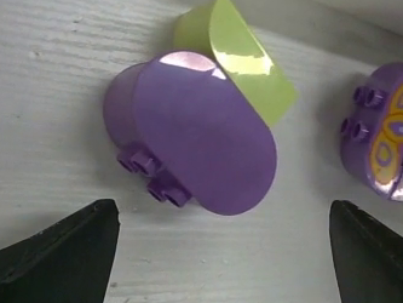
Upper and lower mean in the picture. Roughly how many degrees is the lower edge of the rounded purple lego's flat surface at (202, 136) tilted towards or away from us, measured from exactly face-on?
0 degrees.
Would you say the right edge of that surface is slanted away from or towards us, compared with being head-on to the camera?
Away from us.
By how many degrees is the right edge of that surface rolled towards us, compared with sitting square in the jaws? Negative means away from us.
-33
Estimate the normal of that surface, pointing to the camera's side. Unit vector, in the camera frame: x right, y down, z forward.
x=0.45, y=0.02, z=-0.89
